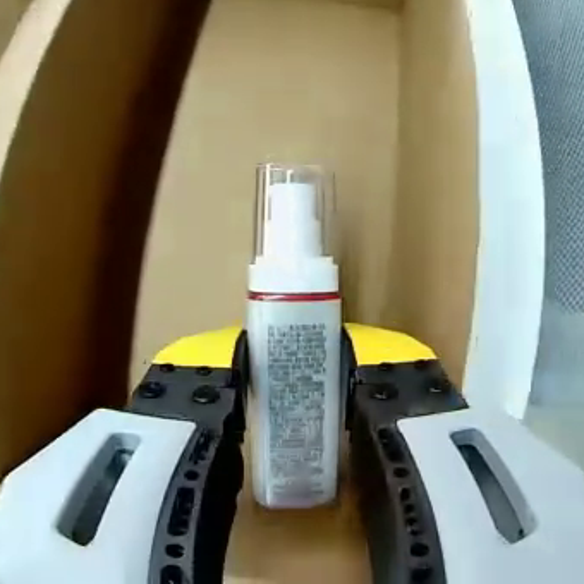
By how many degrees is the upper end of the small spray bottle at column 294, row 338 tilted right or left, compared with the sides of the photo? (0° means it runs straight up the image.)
left by 1°

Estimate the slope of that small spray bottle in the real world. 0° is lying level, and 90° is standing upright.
3°

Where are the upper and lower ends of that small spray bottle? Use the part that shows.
column 292, row 163 and column 297, row 507

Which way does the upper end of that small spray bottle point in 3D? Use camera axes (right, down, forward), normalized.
x=-0.01, y=-1.00, z=0.00

